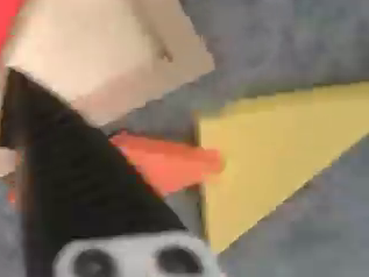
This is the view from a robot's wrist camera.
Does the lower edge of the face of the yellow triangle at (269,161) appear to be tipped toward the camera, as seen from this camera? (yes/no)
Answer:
No
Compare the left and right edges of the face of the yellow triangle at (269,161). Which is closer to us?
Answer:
The left edge
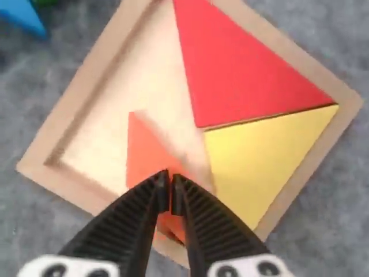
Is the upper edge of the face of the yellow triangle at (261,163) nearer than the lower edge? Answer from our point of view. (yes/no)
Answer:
Yes
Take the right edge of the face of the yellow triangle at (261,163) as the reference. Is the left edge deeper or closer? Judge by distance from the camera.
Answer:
Closer
